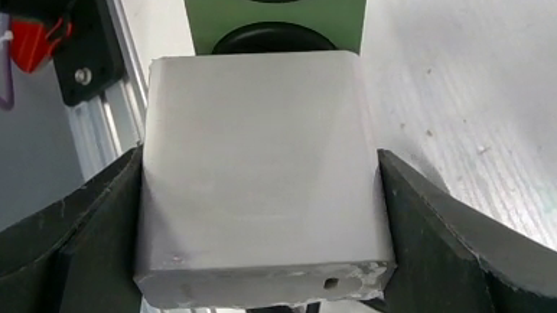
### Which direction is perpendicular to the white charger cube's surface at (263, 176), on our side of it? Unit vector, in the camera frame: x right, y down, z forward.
x=-0.01, y=-0.43, z=-0.90

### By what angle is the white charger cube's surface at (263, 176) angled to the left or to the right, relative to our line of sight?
left by 2°

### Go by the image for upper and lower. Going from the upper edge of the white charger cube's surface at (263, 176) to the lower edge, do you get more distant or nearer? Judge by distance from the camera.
nearer

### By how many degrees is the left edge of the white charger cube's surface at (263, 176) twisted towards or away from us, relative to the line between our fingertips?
away by 1°

